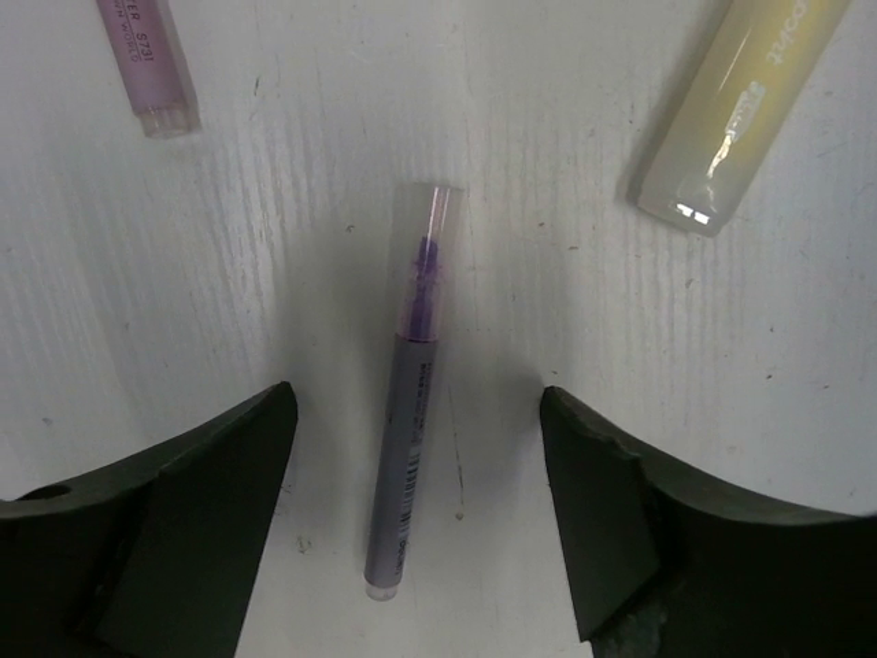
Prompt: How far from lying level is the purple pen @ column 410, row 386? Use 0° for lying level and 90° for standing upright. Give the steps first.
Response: Ends: upper column 439, row 185; lower column 379, row 600
Axis, lower to upper (right, down, forward): [0.15, -0.96, -0.22]
Up: [0.02, 0.25, -0.97]
Result: 2°.

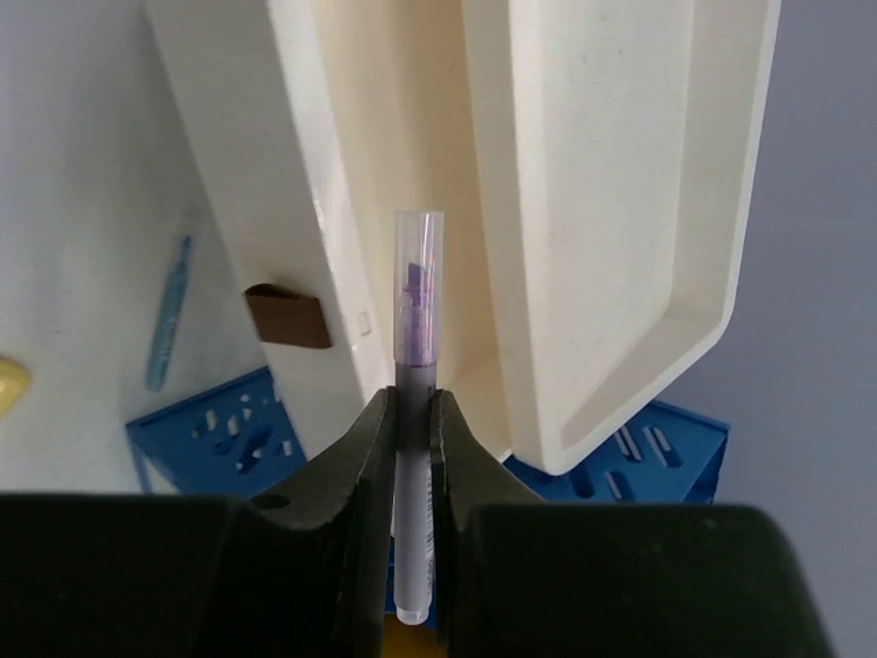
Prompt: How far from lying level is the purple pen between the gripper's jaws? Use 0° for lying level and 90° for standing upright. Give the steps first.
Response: Ends: upper column 419, row 211; lower column 411, row 624
Axis, lower to upper (right, down, forward): [0.03, -0.98, -0.21]
Up: [0.74, 0.25, -0.62]
Result: 5°.

